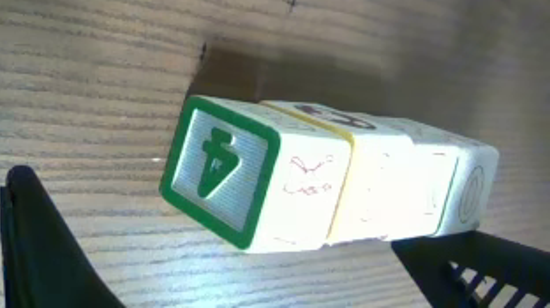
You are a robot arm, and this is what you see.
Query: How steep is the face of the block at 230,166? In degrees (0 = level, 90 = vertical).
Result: 89°
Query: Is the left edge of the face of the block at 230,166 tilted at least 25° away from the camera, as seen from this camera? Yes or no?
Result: yes
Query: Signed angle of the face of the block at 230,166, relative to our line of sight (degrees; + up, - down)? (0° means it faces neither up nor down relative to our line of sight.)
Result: 2
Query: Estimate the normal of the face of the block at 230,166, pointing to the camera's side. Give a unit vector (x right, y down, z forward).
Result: x=-0.54, y=-0.04, z=-0.84
